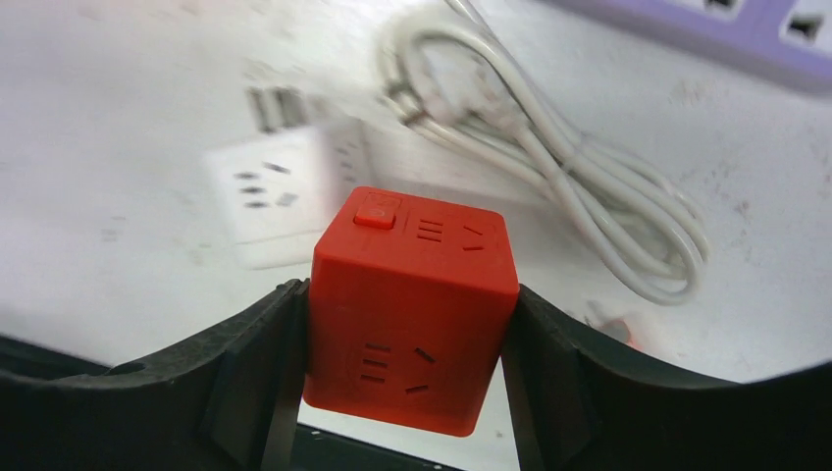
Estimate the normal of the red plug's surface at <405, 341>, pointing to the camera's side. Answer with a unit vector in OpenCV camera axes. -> x=-0.07, y=0.39, z=-0.92
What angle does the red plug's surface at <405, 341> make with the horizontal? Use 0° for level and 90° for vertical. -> 7 degrees
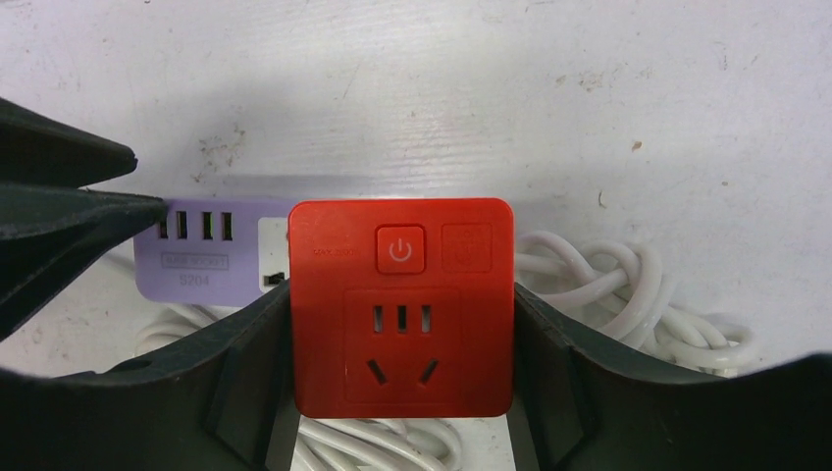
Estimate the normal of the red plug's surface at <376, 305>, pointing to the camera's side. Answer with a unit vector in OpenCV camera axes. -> x=0.01, y=0.06, z=-1.00
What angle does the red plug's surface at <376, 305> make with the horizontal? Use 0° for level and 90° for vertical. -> 7 degrees
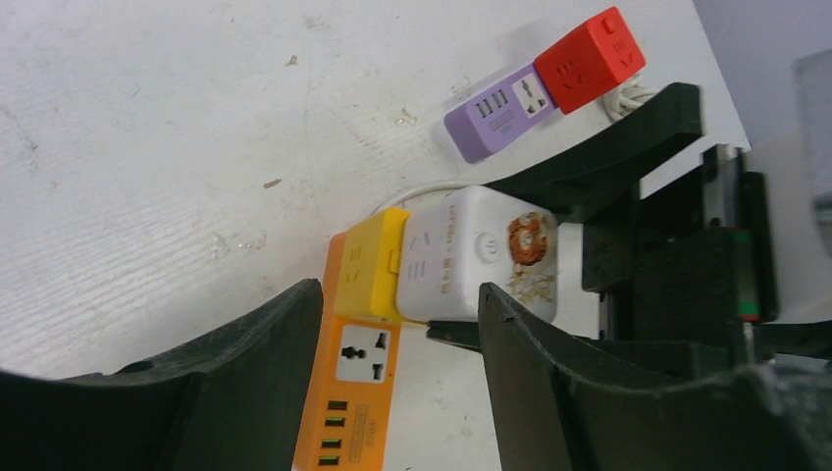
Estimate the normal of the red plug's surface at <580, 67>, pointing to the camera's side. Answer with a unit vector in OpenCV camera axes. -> x=-0.67, y=0.52, z=-0.53
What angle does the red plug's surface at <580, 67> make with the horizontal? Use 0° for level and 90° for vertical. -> 88 degrees
